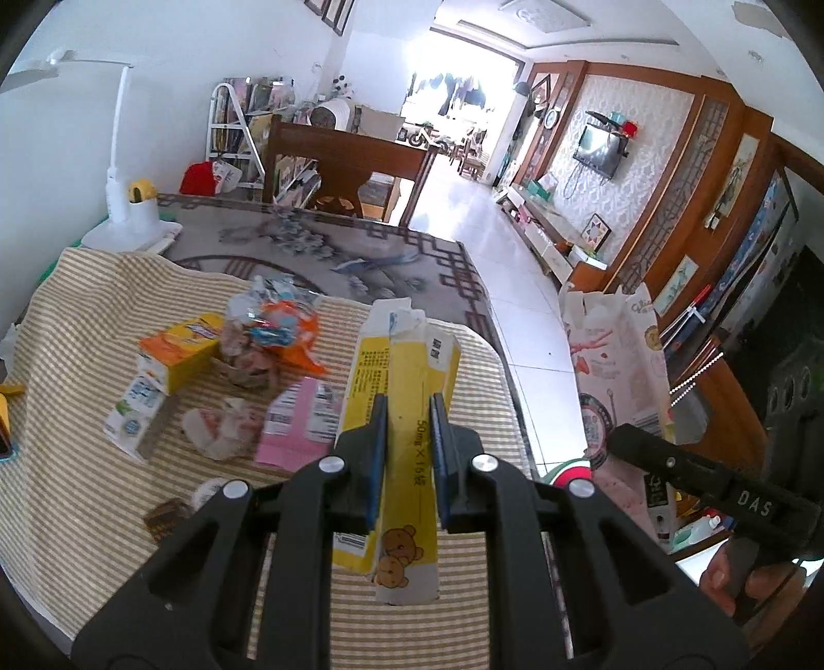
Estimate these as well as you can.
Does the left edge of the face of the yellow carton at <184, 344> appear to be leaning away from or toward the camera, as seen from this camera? Toward
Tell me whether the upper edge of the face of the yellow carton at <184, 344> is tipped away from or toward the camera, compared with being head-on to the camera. Away
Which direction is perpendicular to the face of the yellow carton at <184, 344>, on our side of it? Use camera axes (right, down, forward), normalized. x=0.40, y=-0.86, z=-0.31
